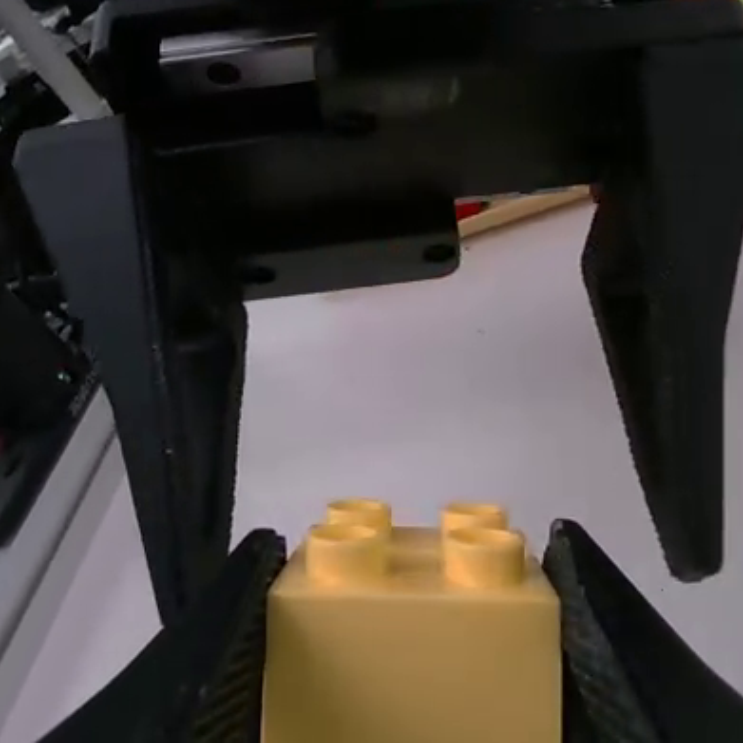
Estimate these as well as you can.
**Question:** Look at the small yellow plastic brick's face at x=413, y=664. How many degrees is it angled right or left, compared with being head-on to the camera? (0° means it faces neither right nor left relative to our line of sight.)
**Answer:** 1 deg left

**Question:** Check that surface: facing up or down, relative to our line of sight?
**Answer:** down

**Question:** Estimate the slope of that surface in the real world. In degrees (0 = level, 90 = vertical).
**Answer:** 56 deg

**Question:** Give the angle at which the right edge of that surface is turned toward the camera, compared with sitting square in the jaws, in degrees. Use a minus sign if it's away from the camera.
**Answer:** 1

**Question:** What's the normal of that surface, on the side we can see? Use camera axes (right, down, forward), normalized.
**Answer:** [-0.07, 0.11, -0.99]

